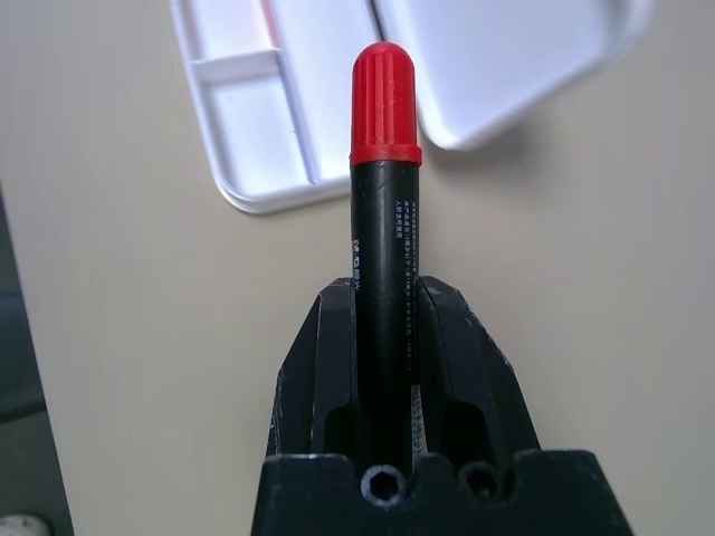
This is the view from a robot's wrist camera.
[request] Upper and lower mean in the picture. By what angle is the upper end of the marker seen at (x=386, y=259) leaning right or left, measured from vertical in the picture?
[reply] 1° left.
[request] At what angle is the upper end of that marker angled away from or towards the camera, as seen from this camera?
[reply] 7° away from the camera.
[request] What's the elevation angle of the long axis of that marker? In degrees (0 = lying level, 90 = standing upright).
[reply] 3°.
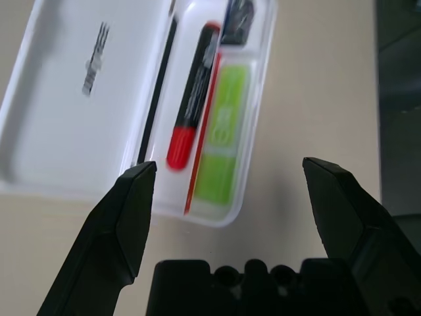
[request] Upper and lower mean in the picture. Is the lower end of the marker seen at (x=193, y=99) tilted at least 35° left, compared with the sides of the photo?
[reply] Nope.
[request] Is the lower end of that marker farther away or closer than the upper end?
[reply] Closer.
